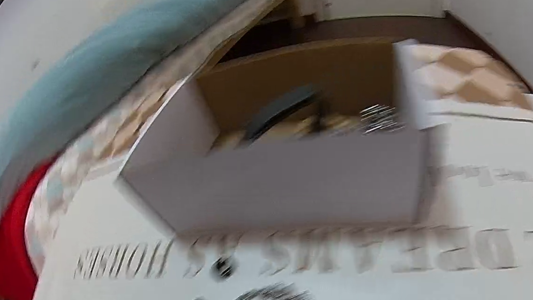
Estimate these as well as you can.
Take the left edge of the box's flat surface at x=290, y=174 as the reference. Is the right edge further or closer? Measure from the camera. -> closer
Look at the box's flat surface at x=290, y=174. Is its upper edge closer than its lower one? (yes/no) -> yes
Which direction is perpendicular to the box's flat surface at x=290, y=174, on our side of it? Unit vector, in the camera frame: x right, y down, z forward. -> x=-0.18, y=0.66, z=-0.73
